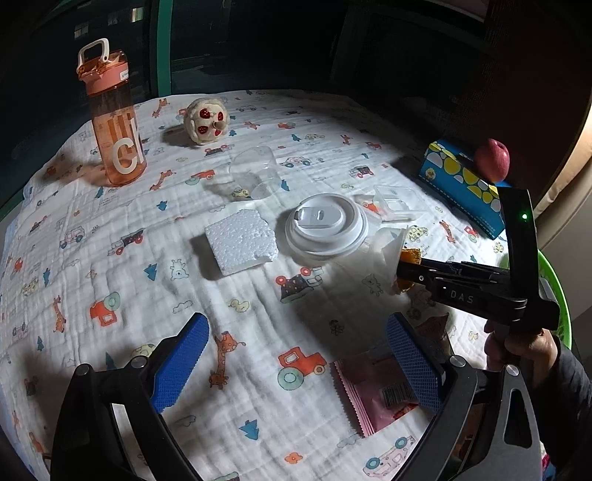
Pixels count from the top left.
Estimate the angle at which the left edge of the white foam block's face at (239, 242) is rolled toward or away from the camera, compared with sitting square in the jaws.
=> toward the camera by 5°
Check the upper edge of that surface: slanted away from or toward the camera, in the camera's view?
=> away from the camera
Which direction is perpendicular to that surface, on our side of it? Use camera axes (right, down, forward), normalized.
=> [0.10, -0.56, -0.82]
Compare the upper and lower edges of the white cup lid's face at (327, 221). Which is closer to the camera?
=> the lower edge
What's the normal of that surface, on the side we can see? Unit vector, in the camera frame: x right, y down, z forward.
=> [-0.18, -0.62, -0.76]
